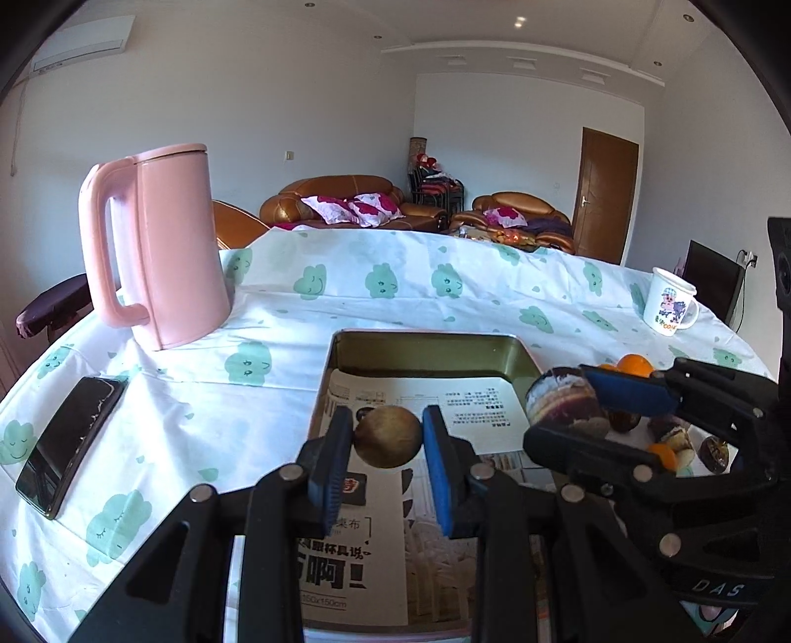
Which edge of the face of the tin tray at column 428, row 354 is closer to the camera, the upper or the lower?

the upper edge

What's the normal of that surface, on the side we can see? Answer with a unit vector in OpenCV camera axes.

(0.02, 0.50, -0.87)

